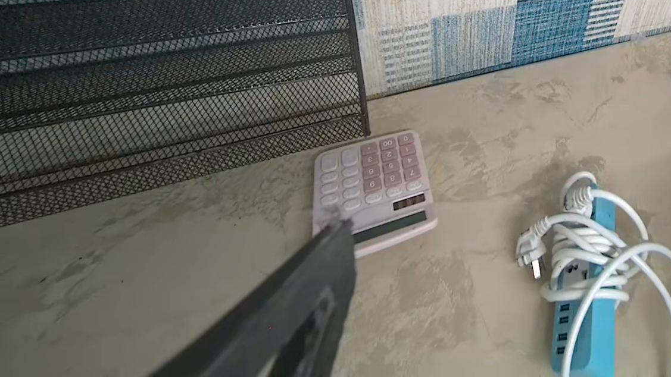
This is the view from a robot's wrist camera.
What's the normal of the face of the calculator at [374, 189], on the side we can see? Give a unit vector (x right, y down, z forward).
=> (-0.23, -0.64, -0.74)
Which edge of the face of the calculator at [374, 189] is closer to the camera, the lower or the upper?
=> the lower edge
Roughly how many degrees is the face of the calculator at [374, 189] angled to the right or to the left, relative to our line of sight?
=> 13° to the left
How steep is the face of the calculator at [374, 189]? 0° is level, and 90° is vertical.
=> 10°
